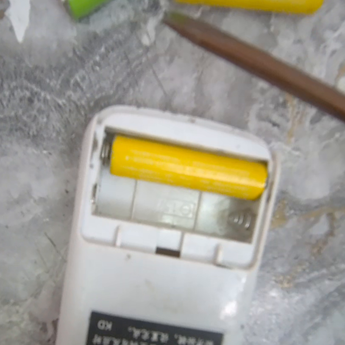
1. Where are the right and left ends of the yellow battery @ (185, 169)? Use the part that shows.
(266, 183) and (110, 155)
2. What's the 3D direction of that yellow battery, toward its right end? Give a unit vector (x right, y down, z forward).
x=0.97, y=0.17, z=0.15
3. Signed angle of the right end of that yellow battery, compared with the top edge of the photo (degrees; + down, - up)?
10
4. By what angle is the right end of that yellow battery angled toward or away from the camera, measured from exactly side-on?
12° away
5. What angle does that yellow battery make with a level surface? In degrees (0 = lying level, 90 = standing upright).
1°
